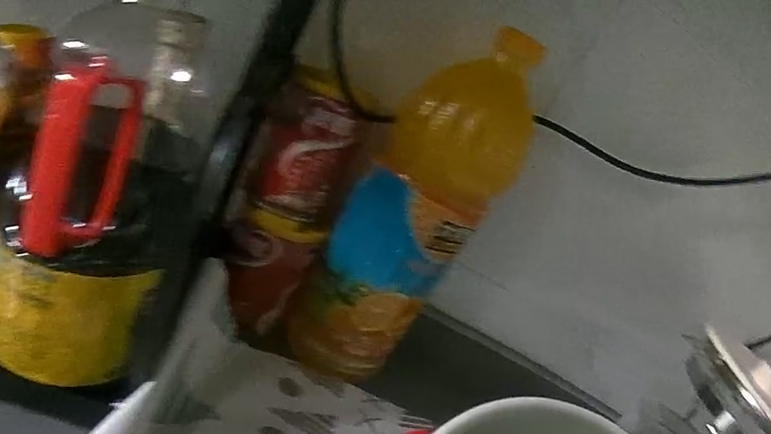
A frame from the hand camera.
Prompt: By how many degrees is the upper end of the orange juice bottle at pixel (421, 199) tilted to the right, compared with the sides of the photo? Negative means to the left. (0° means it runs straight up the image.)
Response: 32

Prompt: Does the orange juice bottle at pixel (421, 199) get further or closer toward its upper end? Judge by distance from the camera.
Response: Closer

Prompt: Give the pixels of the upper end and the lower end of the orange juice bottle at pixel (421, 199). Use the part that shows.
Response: (526, 34) and (317, 371)

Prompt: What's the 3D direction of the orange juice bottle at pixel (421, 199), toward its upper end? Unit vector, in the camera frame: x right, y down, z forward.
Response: [0.48, -0.84, -0.24]

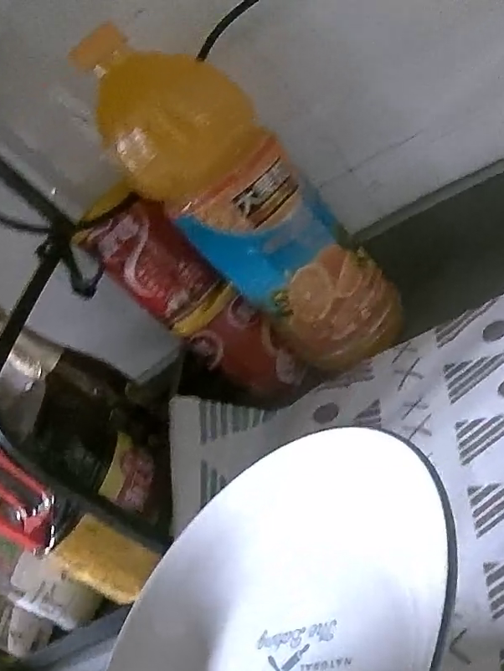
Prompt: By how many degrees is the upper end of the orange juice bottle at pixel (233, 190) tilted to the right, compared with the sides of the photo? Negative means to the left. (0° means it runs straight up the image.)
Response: -40

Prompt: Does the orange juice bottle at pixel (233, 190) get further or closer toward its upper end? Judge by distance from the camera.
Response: Closer

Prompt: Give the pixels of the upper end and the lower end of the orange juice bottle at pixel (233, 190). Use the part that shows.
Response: (94, 30) and (369, 361)

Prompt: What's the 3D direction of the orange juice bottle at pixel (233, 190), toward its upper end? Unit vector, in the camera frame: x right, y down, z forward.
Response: [-0.62, -0.69, -0.37]

